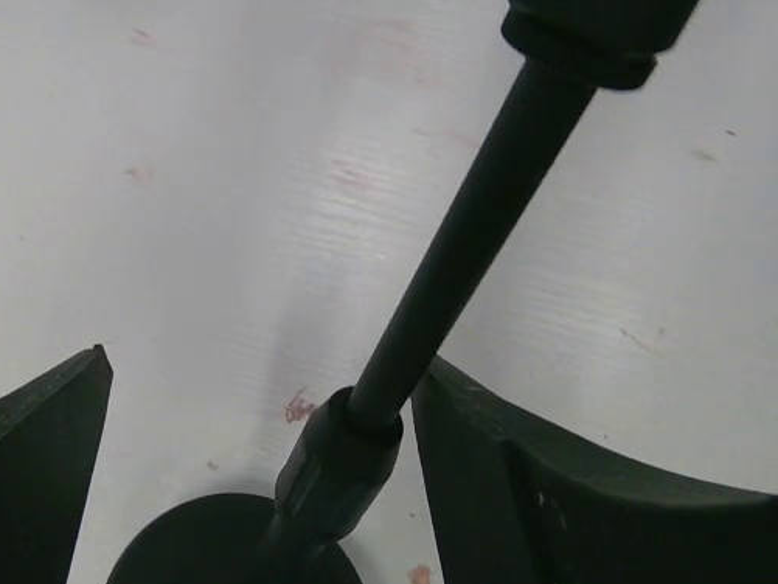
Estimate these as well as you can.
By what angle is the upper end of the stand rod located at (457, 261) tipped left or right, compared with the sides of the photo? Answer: 30° right.
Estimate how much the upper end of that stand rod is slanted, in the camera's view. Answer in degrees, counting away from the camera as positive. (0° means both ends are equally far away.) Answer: -36
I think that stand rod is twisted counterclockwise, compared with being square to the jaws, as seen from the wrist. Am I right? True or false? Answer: False.
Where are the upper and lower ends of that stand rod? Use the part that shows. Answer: (565, 73) and (359, 430)
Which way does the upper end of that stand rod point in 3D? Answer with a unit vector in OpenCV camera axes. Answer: (0.35, -0.71, -0.61)
